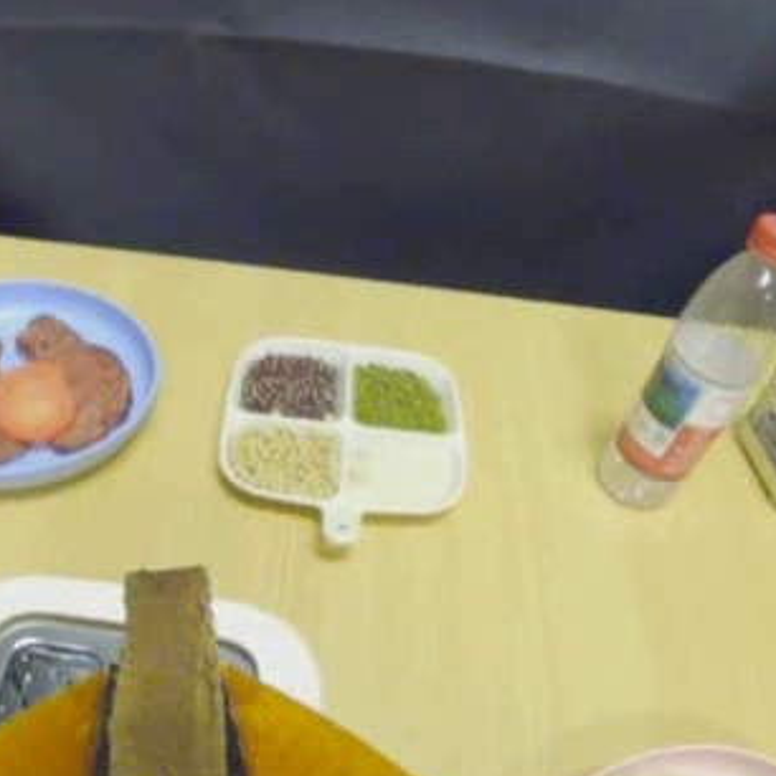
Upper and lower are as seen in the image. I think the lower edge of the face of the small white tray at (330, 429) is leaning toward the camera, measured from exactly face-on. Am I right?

yes

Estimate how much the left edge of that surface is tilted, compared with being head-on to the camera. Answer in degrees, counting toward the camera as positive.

13

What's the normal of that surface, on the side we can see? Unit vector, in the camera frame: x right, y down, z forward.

(0.20, -0.72, -0.66)

